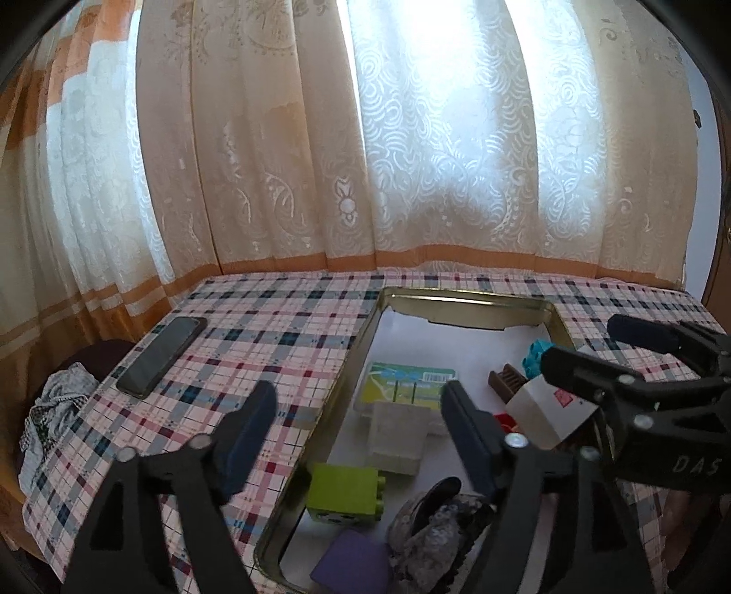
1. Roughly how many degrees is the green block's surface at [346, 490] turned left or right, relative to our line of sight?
4° left
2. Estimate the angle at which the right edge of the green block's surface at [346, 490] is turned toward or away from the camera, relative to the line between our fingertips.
3° toward the camera
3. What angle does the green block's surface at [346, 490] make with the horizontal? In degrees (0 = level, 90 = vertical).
6°
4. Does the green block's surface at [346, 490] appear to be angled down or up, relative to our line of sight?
up
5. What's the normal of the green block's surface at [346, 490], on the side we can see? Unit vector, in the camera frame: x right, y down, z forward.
x=-0.02, y=-0.83, z=-0.56
